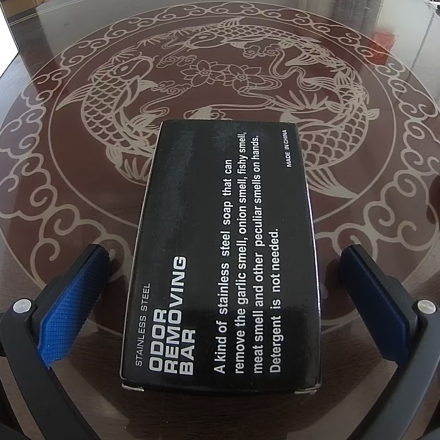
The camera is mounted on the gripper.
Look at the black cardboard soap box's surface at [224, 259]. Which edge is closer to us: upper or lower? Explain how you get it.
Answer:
Normal (right, down, forward): [0.00, -0.43, -0.90]
Result: The lower edge.
